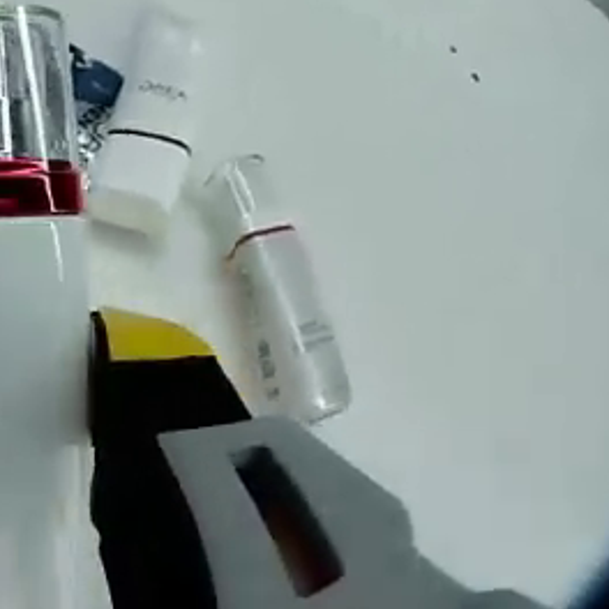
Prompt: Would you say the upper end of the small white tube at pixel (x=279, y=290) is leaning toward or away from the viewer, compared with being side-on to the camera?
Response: away

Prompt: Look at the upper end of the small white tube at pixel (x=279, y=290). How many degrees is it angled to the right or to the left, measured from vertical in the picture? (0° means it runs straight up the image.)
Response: left by 19°

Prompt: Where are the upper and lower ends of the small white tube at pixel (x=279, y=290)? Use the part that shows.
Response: (x=229, y=161) and (x=317, y=420)

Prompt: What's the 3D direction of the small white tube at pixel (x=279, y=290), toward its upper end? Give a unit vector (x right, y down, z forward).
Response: [-0.37, -0.91, 0.21]

